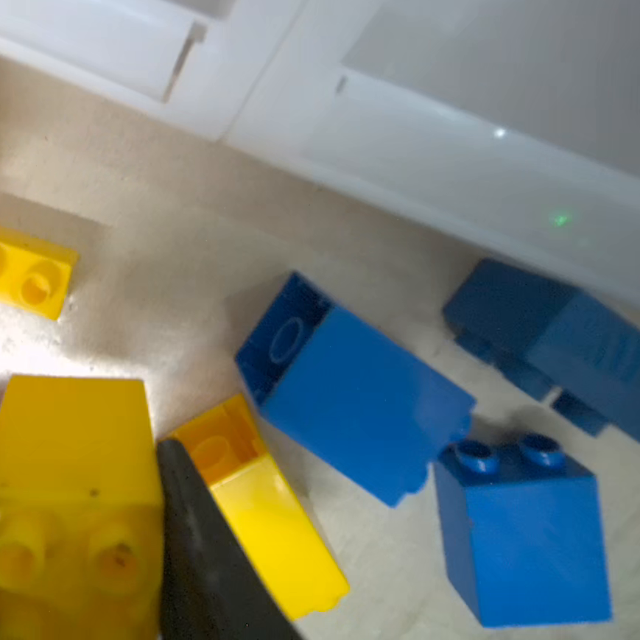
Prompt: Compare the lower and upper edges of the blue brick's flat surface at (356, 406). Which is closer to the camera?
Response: the upper edge

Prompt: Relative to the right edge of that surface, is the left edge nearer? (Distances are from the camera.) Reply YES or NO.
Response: YES

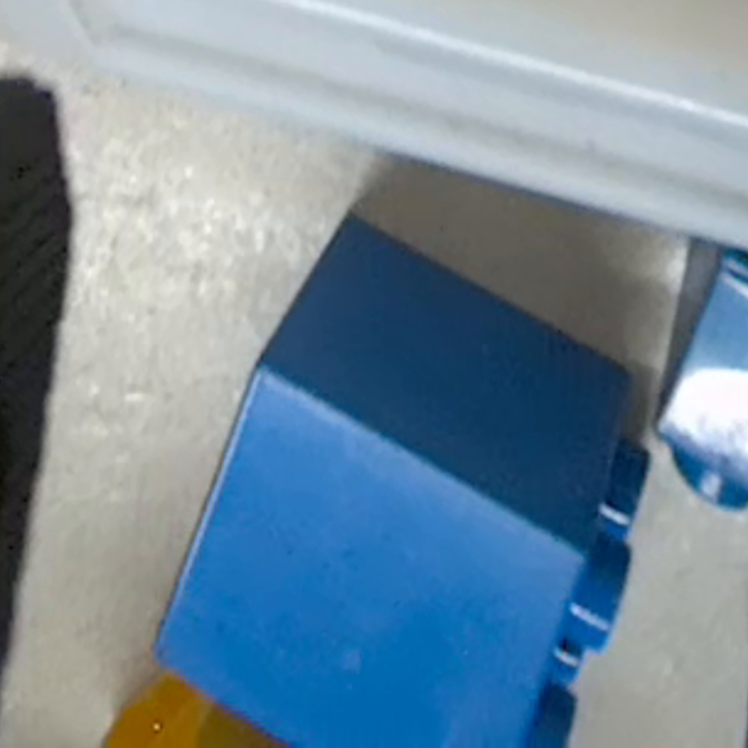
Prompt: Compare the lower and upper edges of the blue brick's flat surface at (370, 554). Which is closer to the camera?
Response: the upper edge

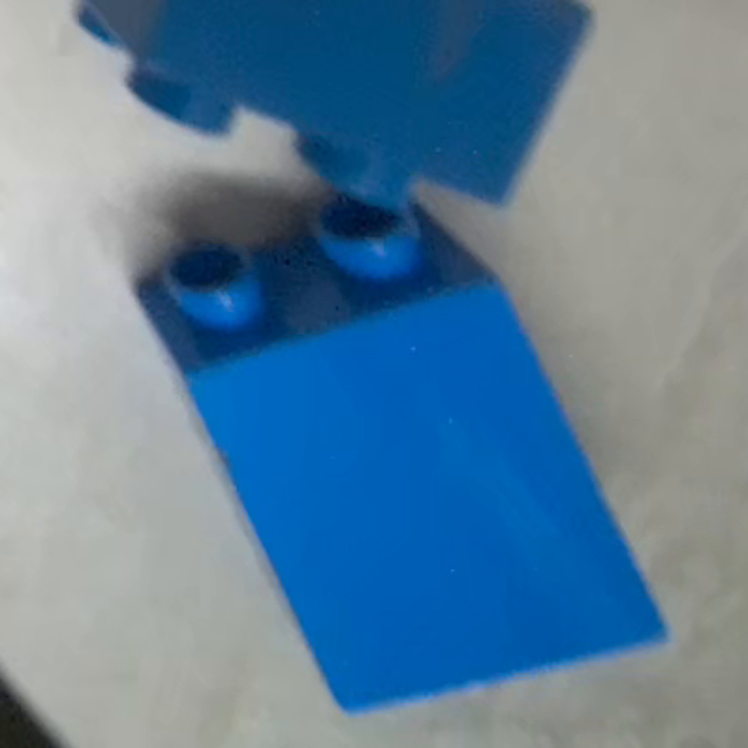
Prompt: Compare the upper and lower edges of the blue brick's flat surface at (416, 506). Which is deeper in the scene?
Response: the lower edge

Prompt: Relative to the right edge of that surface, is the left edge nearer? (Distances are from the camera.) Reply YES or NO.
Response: YES

